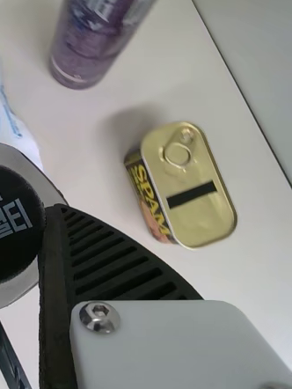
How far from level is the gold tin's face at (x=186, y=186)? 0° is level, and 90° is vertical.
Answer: 1°.
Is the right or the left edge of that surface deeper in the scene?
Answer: The right edge.
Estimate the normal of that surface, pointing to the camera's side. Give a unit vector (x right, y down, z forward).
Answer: (0.37, -0.08, -0.92)
